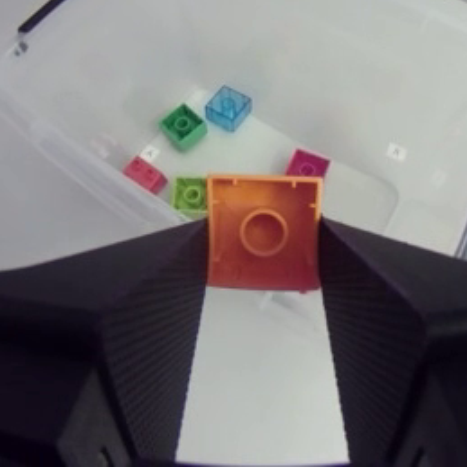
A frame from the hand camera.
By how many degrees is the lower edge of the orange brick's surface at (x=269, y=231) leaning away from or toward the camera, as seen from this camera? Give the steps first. Normal (right, down, forward): [-0.09, 0.16, -0.98]
Result: 9 degrees away
